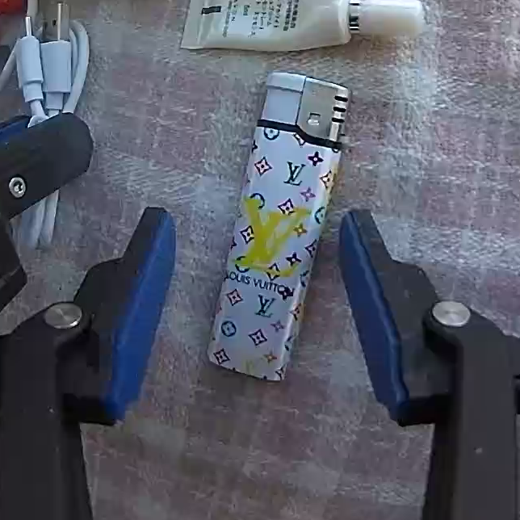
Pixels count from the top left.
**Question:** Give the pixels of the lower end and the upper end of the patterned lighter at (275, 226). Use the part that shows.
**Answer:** (239, 374) and (309, 76)

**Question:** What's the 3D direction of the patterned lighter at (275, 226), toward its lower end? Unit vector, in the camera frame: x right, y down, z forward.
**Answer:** (-0.22, 0.95, 0.20)

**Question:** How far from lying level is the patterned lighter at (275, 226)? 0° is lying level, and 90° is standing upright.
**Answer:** 1°

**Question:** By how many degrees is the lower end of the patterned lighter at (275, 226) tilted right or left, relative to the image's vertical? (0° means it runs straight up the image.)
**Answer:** left by 13°

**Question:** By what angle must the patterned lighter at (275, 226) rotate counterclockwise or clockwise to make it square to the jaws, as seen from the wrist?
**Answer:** turn it counterclockwise by 14°

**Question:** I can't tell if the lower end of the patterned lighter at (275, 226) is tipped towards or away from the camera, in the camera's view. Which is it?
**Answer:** away from the camera

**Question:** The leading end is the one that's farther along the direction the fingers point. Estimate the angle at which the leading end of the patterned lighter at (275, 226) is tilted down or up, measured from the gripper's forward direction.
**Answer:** up by 68°

